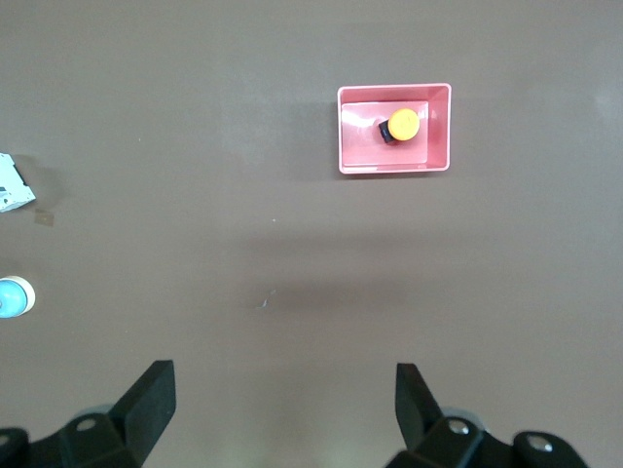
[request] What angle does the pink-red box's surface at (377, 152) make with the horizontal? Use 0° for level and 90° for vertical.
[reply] 1°
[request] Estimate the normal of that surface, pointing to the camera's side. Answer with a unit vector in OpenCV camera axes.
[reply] [-0.01, 0.19, -0.98]
